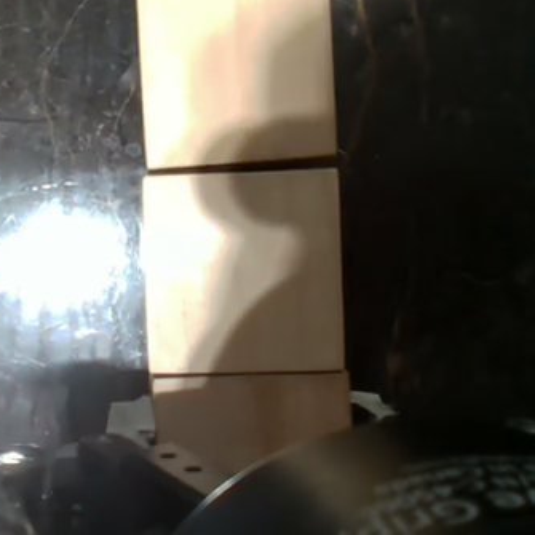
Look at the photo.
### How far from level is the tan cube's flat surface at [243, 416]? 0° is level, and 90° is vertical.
2 degrees

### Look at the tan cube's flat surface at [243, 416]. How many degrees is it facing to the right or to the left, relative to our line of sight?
Right by 8 degrees

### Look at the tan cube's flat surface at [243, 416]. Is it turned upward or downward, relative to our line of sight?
Down

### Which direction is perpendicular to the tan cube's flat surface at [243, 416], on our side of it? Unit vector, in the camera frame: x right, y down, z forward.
[0.17, 0.08, -0.98]

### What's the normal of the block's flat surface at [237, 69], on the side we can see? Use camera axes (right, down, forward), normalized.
[0.16, 0.04, -0.99]

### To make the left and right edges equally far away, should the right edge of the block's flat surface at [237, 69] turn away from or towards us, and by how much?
Turn it towards us by 7 degrees

